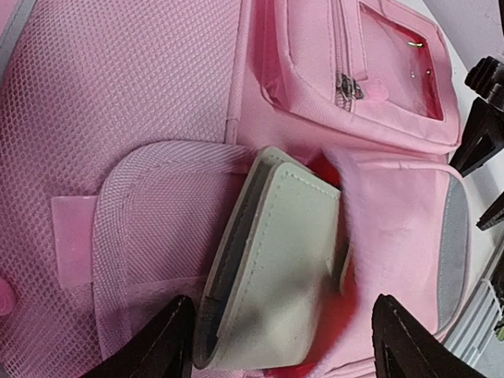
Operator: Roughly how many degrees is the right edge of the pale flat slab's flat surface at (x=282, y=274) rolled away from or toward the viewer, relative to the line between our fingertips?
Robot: Away by 41 deg.
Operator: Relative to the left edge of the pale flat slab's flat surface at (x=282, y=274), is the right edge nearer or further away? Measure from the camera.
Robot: Further away.
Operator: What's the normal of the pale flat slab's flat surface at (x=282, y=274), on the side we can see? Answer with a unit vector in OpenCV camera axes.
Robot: [0.56, 0.07, -0.83]
